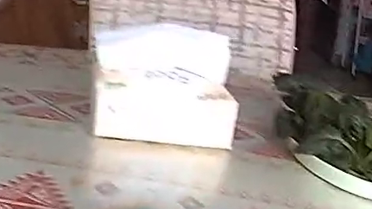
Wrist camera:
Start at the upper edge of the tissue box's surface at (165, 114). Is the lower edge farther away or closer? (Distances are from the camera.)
farther away

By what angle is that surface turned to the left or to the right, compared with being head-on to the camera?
to the right by 10°

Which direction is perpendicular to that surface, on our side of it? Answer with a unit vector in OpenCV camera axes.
[0.21, 0.30, -0.93]

